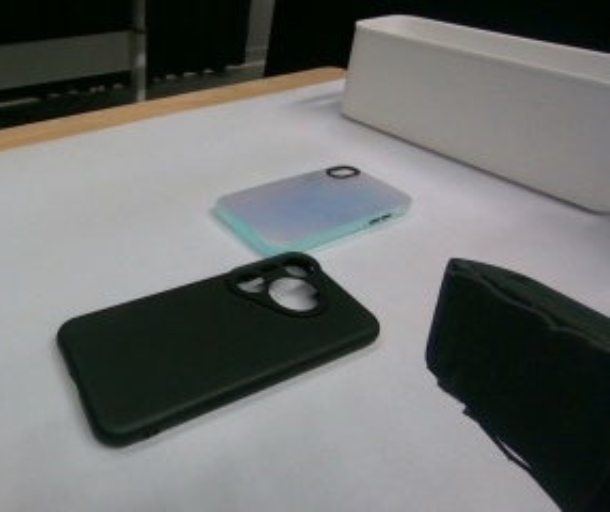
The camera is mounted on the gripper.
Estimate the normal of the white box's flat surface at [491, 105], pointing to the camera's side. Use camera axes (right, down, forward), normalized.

x=-0.64, y=0.39, z=-0.67

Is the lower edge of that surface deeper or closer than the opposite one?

deeper

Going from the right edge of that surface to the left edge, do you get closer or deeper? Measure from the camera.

deeper

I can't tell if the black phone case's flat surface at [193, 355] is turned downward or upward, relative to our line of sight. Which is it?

up

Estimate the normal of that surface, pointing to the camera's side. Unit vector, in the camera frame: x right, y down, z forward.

x=0.22, y=-0.78, z=-0.58

